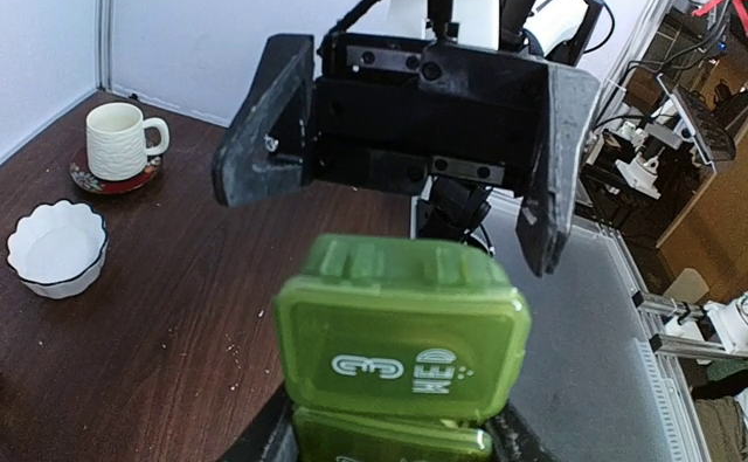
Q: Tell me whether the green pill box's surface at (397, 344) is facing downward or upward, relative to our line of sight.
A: downward
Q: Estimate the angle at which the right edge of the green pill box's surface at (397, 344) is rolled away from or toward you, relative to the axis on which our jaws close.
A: toward me by 5°
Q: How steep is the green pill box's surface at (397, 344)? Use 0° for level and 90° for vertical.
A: 74°
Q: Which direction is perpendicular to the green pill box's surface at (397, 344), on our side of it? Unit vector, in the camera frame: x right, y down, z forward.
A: x=-0.12, y=0.41, z=-0.90
